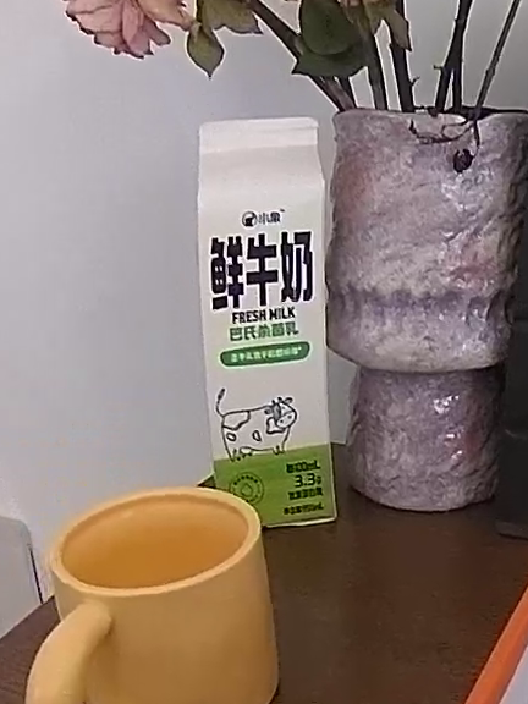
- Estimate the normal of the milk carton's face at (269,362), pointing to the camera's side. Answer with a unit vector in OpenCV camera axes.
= [0.07, 0.24, -0.97]
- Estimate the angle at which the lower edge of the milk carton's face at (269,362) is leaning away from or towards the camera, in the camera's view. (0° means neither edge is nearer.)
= away by 15°
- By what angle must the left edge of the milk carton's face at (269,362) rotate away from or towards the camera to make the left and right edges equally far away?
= turn it away from the camera by 5°
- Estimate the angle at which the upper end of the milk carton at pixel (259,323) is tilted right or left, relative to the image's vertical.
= left by 3°
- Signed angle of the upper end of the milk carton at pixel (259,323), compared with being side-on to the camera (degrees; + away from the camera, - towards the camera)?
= -12
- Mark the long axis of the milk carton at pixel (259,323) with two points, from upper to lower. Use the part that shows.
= (258,119) and (277,528)
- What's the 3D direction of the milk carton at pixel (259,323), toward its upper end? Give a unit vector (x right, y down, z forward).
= [-0.07, -0.97, -0.23]
